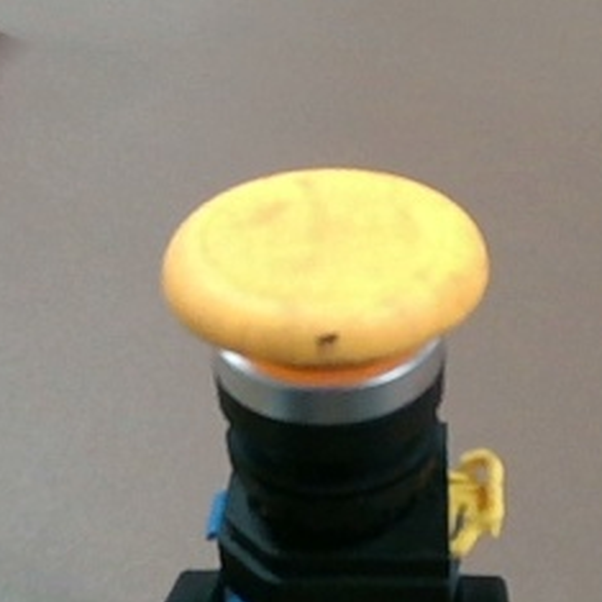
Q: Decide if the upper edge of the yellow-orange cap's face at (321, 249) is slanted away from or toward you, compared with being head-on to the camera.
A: away from me
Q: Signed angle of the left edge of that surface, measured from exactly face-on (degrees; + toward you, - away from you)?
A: -5
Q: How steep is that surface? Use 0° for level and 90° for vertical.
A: 1°
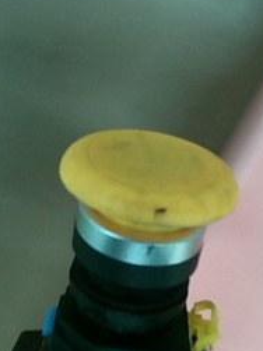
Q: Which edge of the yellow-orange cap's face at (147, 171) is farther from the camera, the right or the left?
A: the right edge
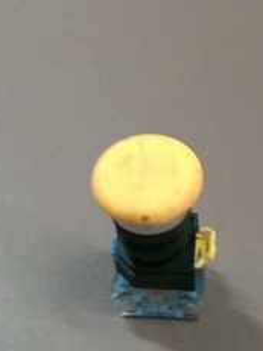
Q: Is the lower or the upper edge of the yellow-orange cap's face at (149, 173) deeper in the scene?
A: the upper edge
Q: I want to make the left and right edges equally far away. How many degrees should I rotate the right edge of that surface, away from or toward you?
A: turn it 9° away from me
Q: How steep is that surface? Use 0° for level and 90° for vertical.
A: 2°
